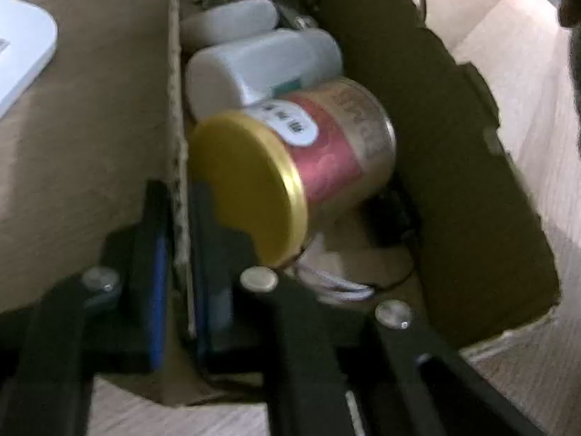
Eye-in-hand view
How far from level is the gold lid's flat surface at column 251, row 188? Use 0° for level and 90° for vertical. 77 degrees
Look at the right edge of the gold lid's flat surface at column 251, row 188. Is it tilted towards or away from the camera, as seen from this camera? towards the camera
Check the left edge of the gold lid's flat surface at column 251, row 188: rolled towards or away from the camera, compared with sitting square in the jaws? away from the camera
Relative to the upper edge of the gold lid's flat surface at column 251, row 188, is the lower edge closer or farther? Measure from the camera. farther
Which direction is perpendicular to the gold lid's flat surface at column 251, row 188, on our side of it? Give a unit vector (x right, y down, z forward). [-0.58, 0.33, -0.75]
